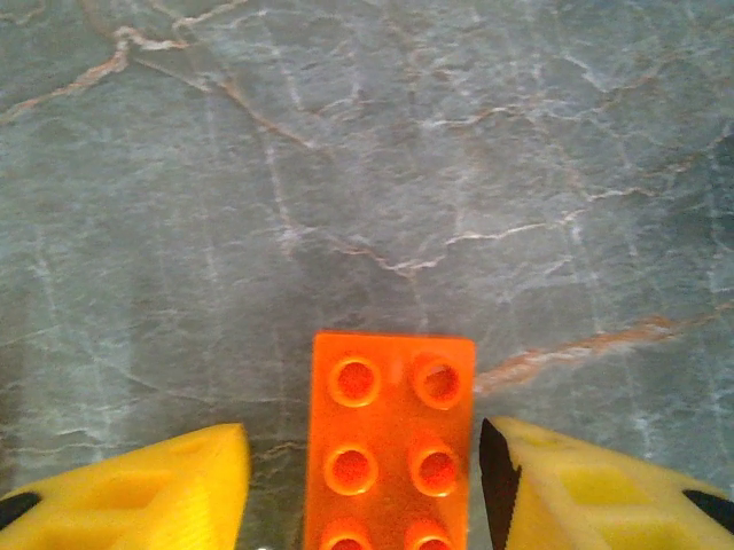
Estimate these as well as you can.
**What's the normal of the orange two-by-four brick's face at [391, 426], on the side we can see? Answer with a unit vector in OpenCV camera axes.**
[0.04, -0.01, -1.00]

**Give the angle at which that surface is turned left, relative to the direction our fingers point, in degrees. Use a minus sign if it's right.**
-3

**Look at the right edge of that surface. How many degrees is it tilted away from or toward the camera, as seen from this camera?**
6° away

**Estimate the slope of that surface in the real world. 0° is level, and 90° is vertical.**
3°

